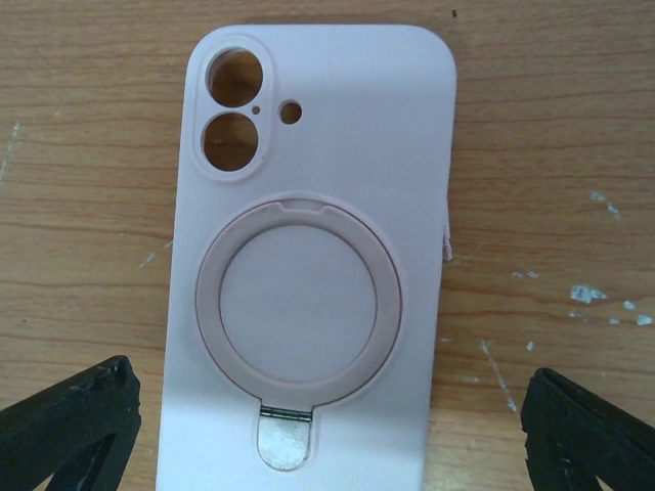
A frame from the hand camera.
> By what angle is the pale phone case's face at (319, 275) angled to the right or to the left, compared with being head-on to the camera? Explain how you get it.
Normal (right, down, forward): x=-0.13, y=0.00, z=-0.99
Result: left by 9 degrees
